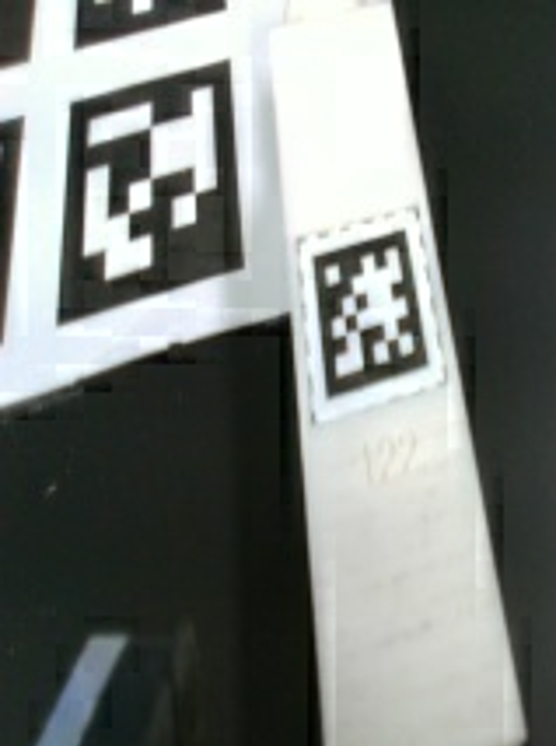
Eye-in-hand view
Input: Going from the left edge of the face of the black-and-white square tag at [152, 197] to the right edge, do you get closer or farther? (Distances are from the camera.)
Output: closer
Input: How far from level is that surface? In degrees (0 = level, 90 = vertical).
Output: 0°
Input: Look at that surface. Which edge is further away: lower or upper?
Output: upper
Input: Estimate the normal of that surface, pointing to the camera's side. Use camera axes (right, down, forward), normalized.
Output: x=-0.18, y=-0.55, z=-0.82
